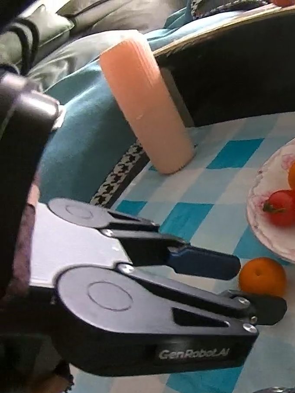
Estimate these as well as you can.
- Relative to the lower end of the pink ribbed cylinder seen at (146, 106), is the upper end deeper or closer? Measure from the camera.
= closer
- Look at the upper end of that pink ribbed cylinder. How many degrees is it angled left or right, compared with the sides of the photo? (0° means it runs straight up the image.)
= 28° left
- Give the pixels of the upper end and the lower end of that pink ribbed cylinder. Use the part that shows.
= (115, 44) and (181, 168)
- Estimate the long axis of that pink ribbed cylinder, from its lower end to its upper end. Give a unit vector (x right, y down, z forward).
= x=-0.56, y=-0.70, z=-0.45
